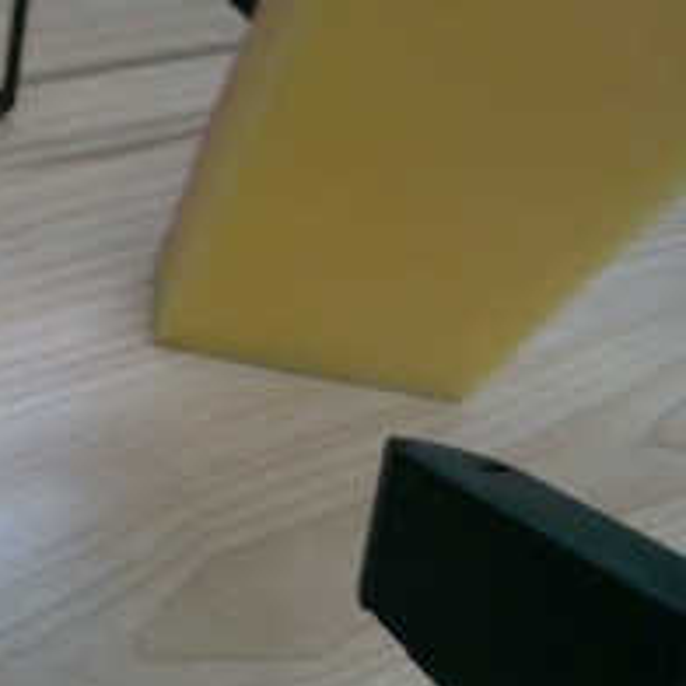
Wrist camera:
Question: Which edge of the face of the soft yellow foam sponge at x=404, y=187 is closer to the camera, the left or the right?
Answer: Left

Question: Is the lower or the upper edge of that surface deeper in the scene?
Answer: Lower

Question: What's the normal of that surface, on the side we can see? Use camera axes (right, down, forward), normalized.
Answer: x=0.12, y=0.72, z=-0.68

